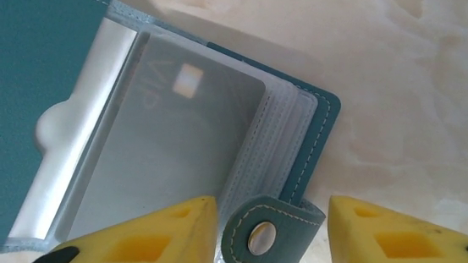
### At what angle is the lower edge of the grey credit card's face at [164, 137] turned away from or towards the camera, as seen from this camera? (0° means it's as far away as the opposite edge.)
Away by 8 degrees.

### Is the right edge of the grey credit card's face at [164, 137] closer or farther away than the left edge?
Closer.

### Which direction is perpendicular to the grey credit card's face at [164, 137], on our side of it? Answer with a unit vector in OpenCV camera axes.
(-0.14, 0.12, -0.98)

